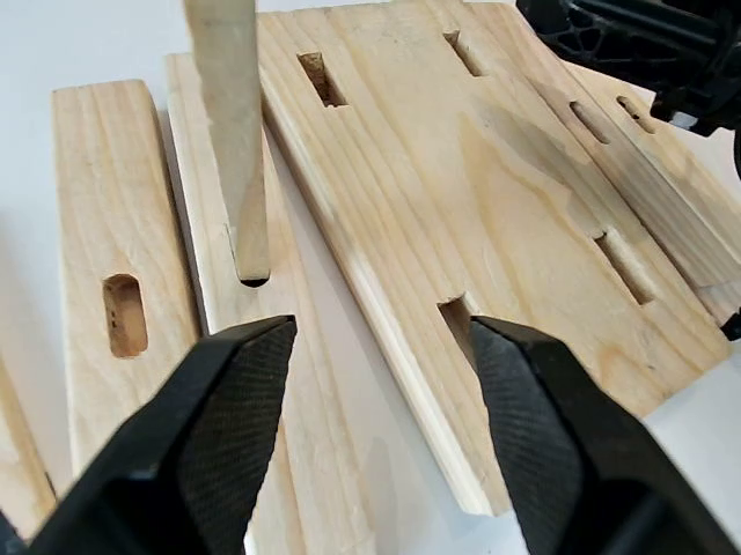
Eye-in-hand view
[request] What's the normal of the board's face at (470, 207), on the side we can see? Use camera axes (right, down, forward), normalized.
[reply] x=0.18, y=-0.45, z=-0.88
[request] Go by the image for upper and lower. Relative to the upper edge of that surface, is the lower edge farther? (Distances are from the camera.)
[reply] no
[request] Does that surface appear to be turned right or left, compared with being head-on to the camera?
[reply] right
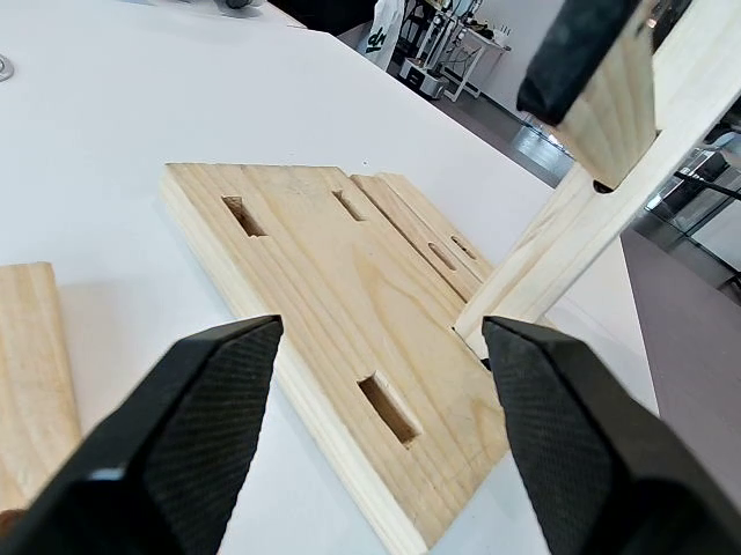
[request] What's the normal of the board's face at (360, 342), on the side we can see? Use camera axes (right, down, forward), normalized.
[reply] x=0.42, y=-0.68, z=-0.61
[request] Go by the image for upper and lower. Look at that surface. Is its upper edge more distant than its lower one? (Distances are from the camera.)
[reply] yes
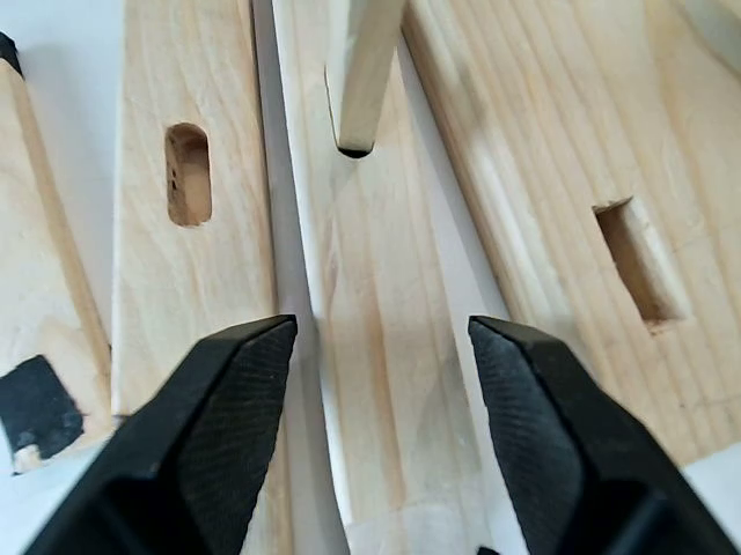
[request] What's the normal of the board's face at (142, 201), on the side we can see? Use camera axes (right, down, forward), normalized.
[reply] x=0.12, y=-0.28, z=-0.95
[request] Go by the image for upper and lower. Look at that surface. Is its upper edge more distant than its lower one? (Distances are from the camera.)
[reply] yes
